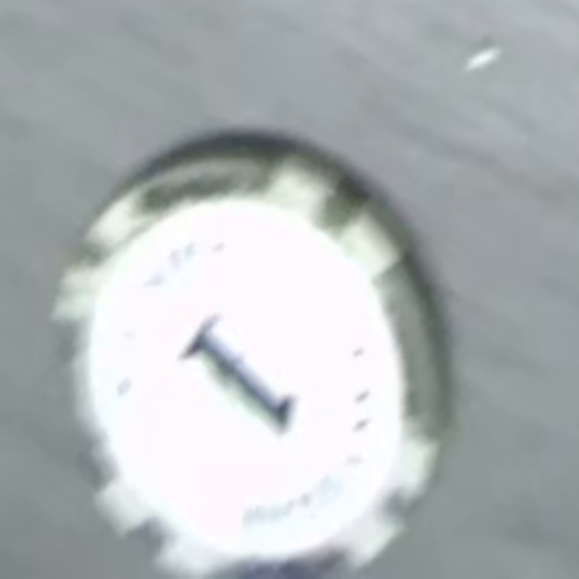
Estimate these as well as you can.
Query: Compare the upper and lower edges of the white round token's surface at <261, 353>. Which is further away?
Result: The lower edge.
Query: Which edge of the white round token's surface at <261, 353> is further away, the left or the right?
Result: The left edge.
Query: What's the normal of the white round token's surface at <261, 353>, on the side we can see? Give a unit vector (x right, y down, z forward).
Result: [-0.33, 0.51, -0.79]
